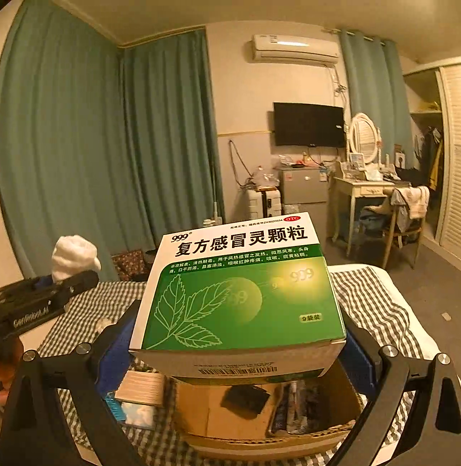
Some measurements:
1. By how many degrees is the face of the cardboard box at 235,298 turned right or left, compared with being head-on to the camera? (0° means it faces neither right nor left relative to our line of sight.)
Left by 14°
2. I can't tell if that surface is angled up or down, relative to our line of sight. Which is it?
Up
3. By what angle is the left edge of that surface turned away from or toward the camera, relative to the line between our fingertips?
Away from the camera by 12°
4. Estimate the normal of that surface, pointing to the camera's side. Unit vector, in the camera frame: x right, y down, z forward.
[-0.23, -0.72, -0.66]
